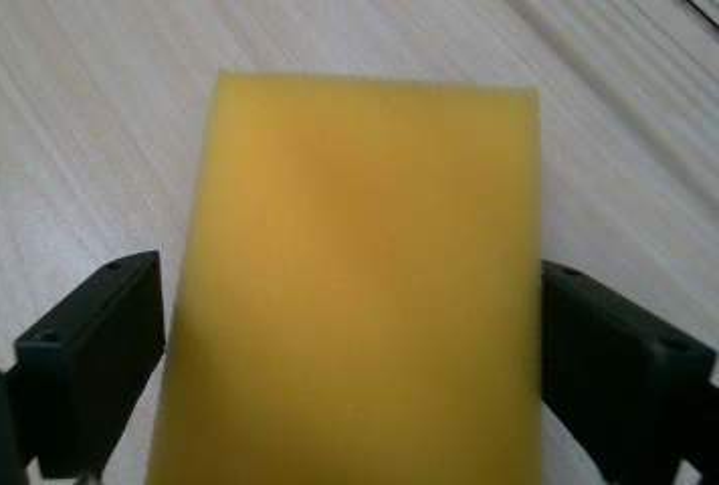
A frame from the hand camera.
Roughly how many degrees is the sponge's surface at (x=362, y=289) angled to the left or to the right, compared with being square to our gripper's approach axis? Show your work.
Normal (right, down, forward): (0.10, -0.19, -0.98)
Fingers: (-0.15, -0.31, 0.94)
Result: left by 4 degrees
